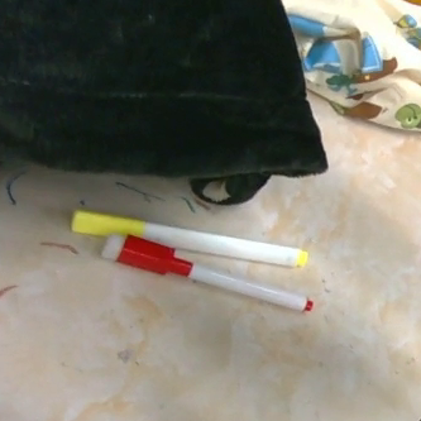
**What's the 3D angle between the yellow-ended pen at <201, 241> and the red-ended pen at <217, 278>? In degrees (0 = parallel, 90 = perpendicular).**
10°

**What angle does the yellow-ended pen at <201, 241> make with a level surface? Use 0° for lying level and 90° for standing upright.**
1°

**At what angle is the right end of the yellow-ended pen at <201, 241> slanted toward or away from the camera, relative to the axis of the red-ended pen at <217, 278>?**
5° away

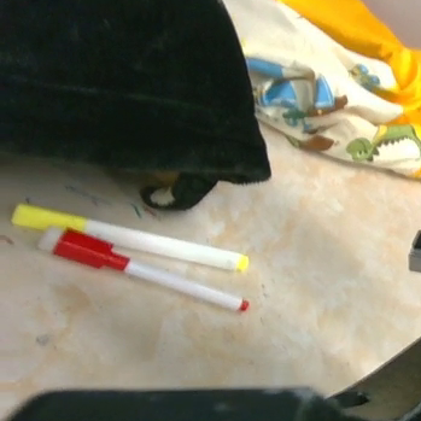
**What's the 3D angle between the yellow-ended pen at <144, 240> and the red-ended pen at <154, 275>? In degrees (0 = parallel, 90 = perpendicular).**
11°

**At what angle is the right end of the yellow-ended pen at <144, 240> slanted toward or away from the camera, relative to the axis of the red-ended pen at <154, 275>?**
6° away

